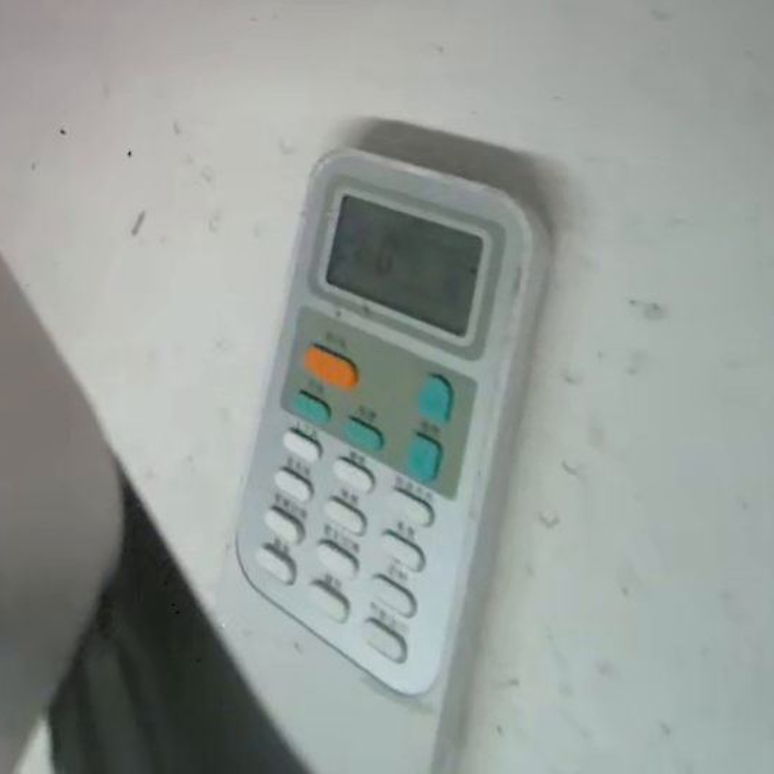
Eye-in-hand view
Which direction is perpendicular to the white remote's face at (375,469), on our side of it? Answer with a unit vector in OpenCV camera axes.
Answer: [-0.45, -0.01, -0.90]
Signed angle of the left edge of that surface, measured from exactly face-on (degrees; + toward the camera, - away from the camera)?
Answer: -27
